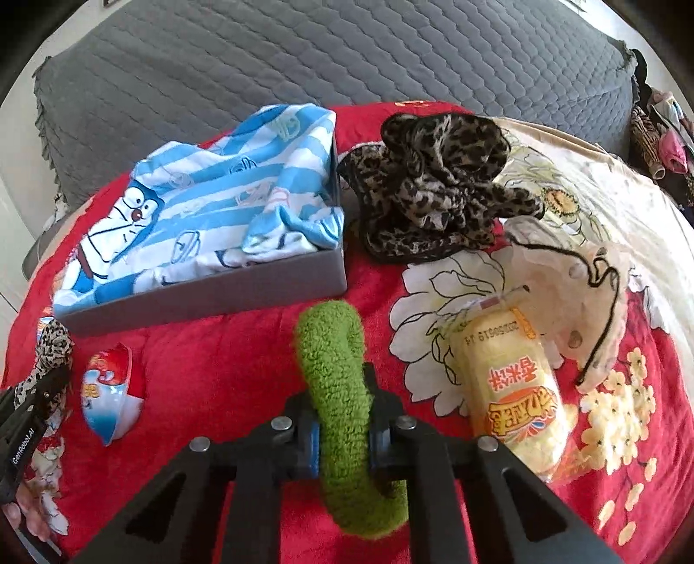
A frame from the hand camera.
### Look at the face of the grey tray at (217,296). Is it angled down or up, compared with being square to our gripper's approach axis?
down

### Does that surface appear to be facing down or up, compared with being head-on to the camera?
down

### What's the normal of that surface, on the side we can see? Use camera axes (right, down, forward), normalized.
(0.08, 0.74, -0.67)

